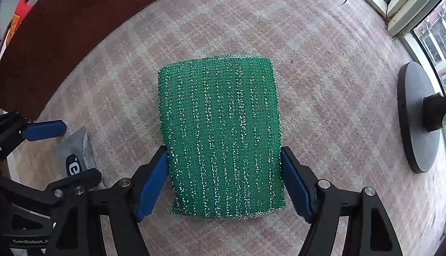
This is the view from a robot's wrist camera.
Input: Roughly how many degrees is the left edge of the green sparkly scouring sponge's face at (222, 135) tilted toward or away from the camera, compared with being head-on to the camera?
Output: Away from the camera by 1°.
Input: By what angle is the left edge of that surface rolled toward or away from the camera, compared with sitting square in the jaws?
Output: Away from the camera by 1°.
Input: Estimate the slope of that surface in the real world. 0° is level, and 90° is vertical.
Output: 5°.
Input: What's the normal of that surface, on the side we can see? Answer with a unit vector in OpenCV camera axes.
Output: [-0.02, -0.04, -1.00]
